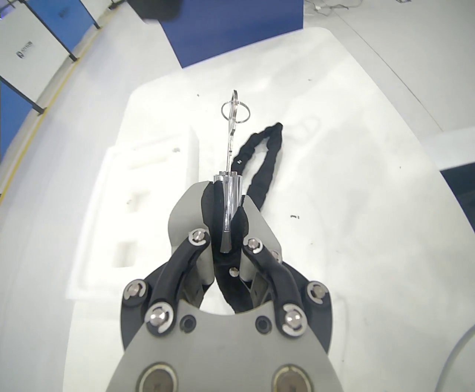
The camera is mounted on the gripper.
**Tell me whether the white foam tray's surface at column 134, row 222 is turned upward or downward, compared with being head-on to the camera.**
up

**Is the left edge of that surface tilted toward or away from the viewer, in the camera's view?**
away

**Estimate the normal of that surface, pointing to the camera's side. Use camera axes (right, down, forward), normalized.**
(-0.21, -0.44, -0.87)

